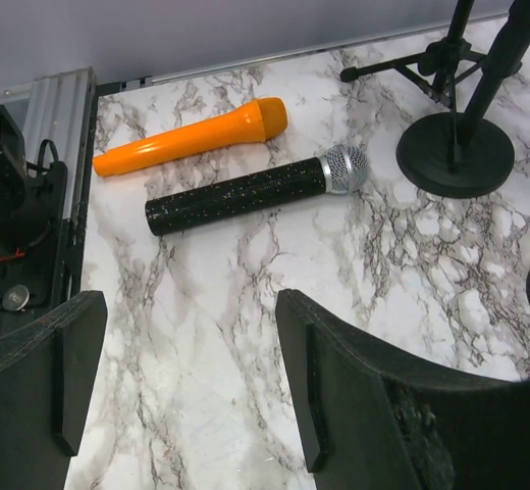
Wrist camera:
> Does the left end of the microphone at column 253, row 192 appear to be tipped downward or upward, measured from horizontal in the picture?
downward
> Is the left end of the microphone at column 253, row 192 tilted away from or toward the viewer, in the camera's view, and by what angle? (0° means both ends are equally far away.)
2° toward the viewer
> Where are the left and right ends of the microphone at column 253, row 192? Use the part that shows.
column 147, row 222 and column 367, row 161
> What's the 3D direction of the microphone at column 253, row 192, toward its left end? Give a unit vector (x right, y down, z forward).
(-0.97, 0.26, -0.02)
